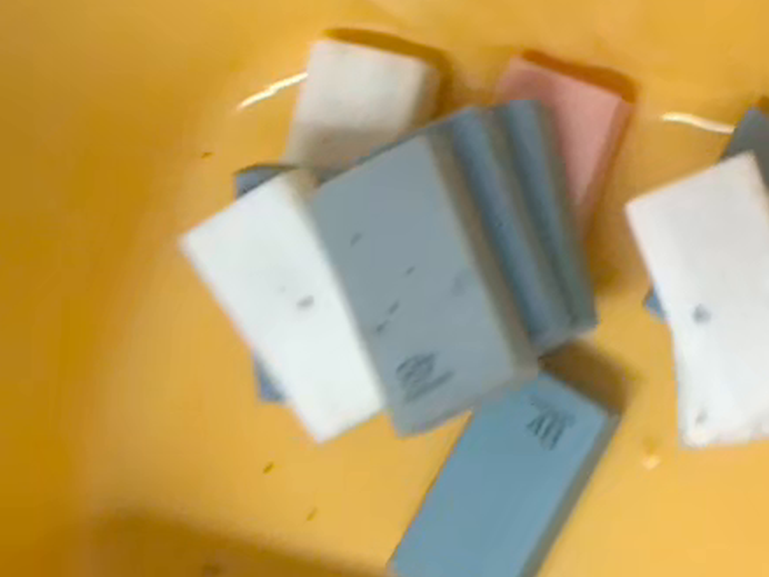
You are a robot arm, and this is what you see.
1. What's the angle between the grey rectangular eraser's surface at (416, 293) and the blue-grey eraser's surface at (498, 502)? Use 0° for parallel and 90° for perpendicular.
5°
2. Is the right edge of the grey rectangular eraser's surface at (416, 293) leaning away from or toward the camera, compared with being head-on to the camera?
toward
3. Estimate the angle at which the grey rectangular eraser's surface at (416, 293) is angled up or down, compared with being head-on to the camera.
up by 5°
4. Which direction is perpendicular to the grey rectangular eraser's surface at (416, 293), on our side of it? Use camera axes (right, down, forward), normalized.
x=-0.54, y=-0.07, z=-0.84
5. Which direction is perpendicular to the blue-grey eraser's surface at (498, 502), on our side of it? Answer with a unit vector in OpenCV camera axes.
x=-0.48, y=-0.12, z=-0.87
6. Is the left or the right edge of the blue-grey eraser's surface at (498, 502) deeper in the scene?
left
